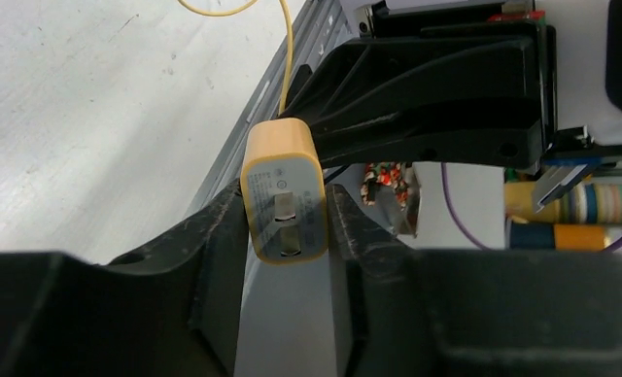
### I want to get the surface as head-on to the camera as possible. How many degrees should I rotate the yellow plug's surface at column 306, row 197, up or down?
Turn it 23 degrees up

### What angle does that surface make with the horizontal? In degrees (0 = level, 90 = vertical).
62 degrees

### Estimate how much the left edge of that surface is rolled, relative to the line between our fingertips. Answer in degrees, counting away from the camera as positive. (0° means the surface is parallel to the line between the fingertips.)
-2

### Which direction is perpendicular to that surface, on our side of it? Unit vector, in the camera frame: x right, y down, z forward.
[0.04, 0.38, -0.93]

